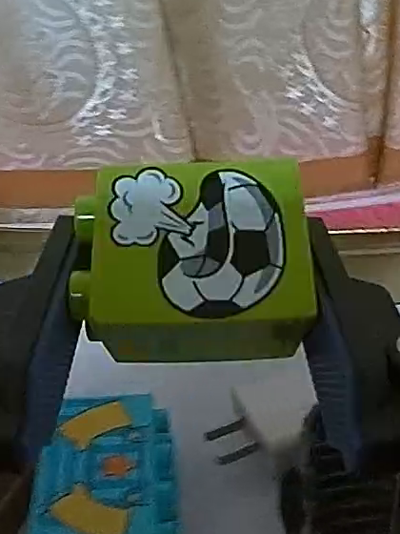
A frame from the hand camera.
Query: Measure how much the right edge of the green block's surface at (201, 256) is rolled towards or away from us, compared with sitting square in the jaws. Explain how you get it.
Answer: Normal (right, down, forward): x=-0.05, y=-0.37, z=-0.93
Line between the fingertips: x=1.00, y=0.00, z=0.03
Result: towards by 4 degrees
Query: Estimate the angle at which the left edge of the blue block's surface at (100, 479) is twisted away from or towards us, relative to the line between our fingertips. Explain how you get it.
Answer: Normal (right, down, forward): x=-0.07, y=-0.78, z=-0.62
Line between the fingertips: x=1.00, y=0.00, z=0.03
Result: away by 5 degrees
